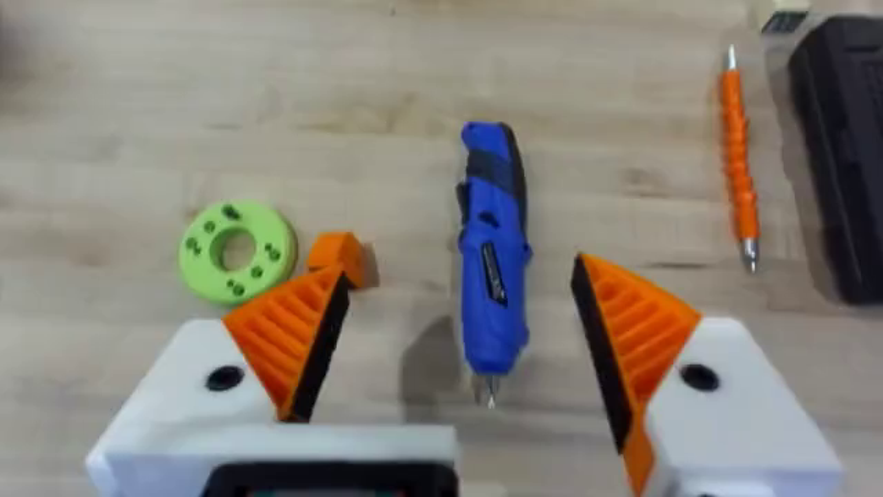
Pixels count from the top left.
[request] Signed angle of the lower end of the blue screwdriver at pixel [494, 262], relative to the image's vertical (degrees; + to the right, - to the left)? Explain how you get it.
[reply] Ends: lower [495, 408]; upper [492, 121]
Result: 1
